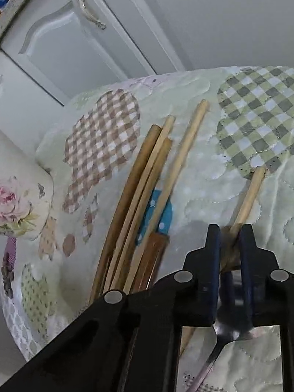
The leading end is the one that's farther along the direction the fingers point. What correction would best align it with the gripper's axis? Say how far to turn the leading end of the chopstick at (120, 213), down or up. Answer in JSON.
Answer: {"turn": "down", "degrees": 56}
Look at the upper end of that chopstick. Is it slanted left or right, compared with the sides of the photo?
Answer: Right
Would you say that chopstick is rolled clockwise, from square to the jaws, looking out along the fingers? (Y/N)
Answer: Y
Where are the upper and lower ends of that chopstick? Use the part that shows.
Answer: (157, 125) and (92, 304)
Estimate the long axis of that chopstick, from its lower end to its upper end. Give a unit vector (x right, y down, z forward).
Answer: [0.37, -0.92, 0.10]
